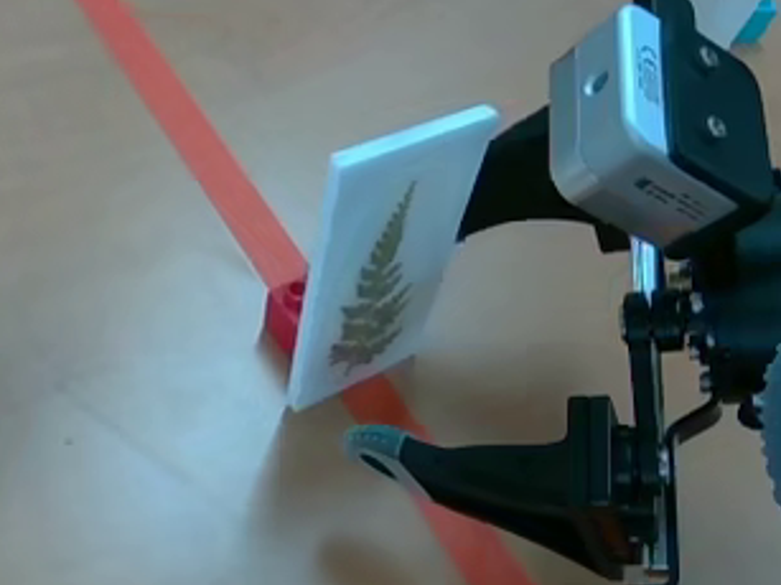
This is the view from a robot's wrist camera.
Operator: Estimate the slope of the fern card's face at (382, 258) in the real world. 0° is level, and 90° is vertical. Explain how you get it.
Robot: Normal (right, down, forward): (0.54, 0.70, -0.47)
Up: (0.22, -0.57, -0.79)
Result: 85°
